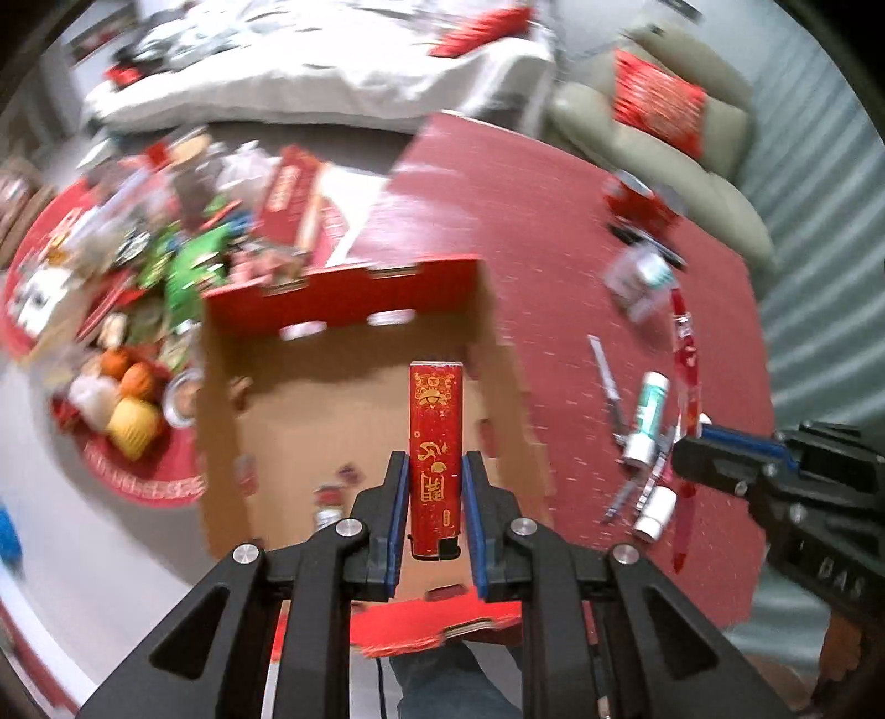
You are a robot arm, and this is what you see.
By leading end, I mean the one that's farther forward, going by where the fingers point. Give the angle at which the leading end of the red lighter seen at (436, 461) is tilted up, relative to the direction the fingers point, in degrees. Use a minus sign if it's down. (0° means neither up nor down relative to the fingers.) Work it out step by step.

Ends: upper (433, 360); lower (439, 561)
Axis, lower to upper (right, down, forward): x=-0.03, y=-1.00, z=0.04
Fingers: x=-0.03, y=-0.21, z=0.98
Result: 75

